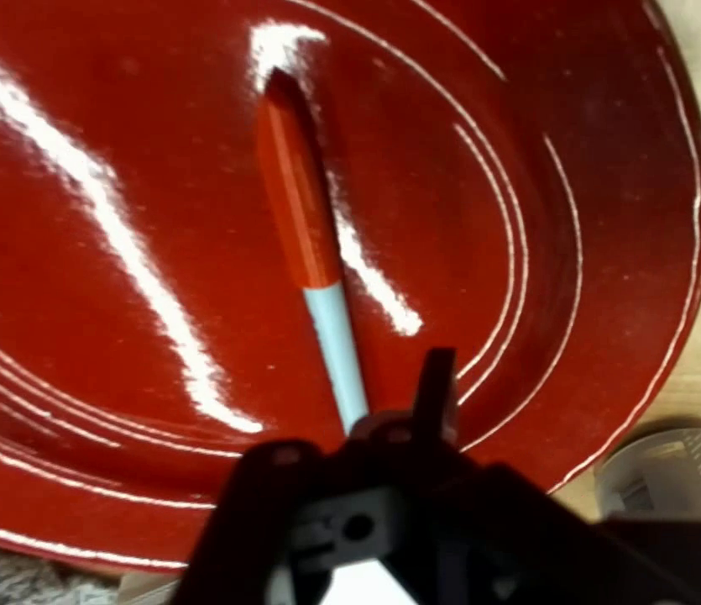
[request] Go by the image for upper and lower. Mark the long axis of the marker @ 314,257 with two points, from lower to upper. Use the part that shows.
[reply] 358,427 and 266,72
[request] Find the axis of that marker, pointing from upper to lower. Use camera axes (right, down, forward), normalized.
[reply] (0.17, 0.76, 0.62)
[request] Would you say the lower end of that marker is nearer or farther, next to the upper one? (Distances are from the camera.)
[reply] farther
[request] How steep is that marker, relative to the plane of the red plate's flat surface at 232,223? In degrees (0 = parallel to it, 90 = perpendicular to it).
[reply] 1 degree
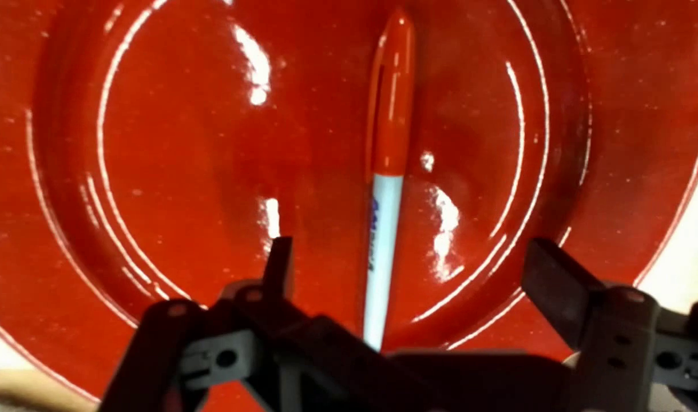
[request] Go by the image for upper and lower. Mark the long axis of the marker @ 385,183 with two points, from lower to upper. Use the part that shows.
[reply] 374,350 and 397,8
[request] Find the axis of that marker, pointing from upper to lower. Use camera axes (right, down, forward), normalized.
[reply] (-0.02, 0.89, 0.45)
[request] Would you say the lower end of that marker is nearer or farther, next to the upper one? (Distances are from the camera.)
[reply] farther
